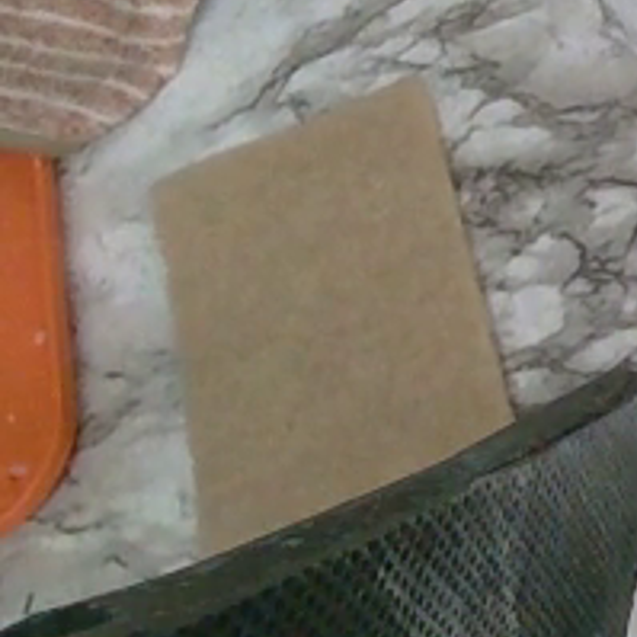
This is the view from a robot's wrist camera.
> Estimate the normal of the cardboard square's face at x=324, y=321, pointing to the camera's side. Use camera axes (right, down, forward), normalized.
[-0.56, -0.35, -0.75]
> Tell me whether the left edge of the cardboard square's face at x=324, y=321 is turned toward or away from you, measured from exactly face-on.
Away.
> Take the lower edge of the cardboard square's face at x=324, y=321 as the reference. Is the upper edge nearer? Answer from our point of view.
No.
